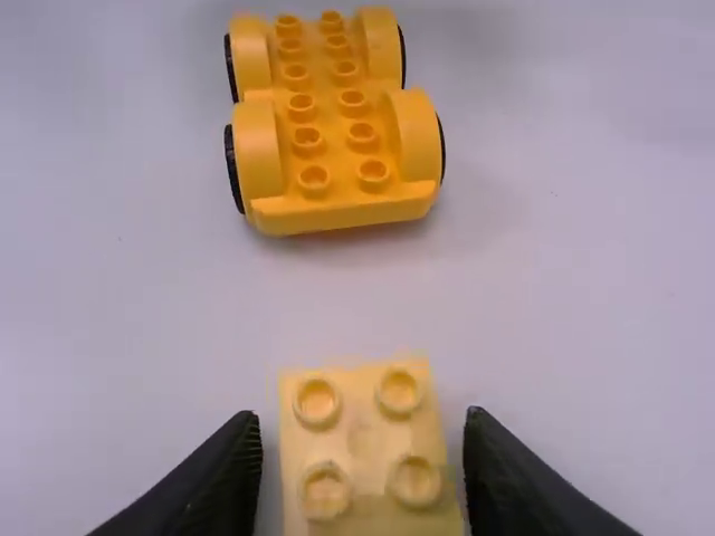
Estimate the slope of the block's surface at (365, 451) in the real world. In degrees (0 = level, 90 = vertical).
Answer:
6 degrees
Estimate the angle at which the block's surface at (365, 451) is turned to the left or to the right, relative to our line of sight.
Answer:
To the right by 3 degrees
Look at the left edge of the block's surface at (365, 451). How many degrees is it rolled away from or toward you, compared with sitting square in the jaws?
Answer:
Toward me by 3 degrees
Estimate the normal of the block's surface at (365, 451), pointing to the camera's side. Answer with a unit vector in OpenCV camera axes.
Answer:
(0.03, -0.47, -0.88)
